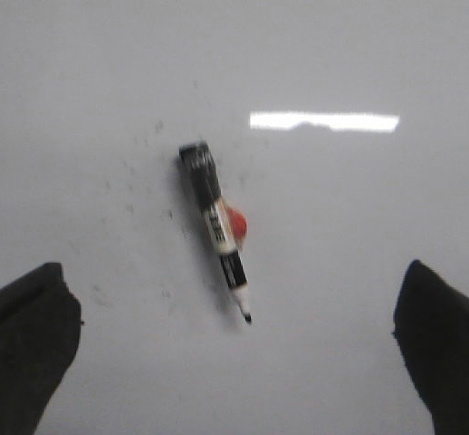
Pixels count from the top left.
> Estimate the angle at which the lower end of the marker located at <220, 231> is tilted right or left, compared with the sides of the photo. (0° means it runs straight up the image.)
right by 18°
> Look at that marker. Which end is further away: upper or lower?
lower
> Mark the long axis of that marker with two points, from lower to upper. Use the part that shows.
<250, 323> and <191, 143>
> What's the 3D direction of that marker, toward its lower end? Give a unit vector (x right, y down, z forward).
x=0.30, y=0.94, z=0.18
